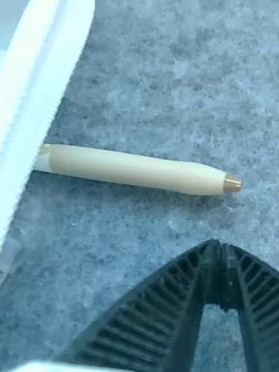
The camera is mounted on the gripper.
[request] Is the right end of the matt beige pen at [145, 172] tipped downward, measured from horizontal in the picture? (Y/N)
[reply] Y
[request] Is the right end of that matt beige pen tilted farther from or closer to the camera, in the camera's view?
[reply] closer
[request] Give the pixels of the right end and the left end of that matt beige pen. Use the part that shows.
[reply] [241, 186] and [36, 155]
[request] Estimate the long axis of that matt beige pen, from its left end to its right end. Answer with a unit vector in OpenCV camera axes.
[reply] x=0.92, y=0.15, z=-0.37
